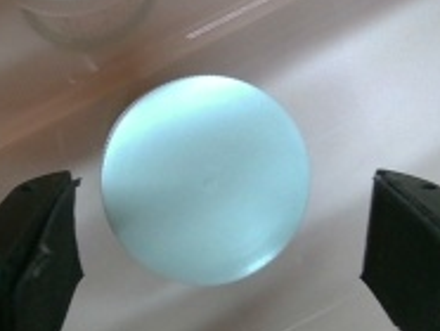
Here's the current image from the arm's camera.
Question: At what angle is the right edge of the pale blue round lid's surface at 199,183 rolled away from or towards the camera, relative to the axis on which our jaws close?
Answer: 7° away

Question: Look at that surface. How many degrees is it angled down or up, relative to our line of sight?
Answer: 4° down

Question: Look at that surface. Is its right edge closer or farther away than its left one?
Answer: farther away

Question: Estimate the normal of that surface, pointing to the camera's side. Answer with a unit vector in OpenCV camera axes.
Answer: x=0.20, y=0.04, z=-0.98

